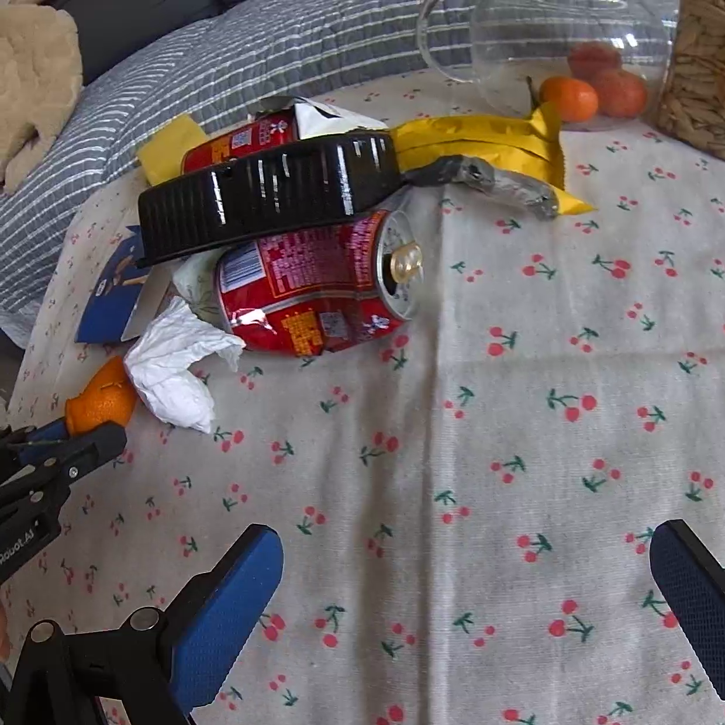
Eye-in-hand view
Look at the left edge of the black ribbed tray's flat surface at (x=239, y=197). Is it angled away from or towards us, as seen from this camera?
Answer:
away from us
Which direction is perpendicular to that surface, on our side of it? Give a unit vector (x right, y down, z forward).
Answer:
(-0.25, 0.31, -0.92)
